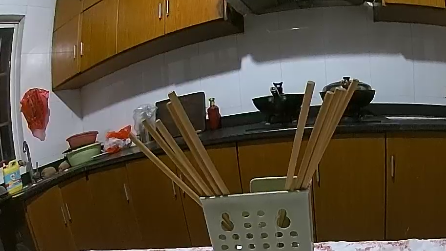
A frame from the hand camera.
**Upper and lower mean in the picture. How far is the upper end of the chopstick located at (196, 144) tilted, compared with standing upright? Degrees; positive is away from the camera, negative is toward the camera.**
-18

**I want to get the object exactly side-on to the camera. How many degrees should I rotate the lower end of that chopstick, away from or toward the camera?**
Turn it 21° toward the camera

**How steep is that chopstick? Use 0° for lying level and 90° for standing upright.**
63°

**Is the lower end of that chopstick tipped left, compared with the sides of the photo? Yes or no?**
No

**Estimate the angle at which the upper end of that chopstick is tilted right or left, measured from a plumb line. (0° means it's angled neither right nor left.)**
21° left

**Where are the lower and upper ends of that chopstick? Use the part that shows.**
(227, 195) and (168, 93)

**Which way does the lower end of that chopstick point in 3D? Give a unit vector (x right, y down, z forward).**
x=0.43, y=0.84, z=0.34

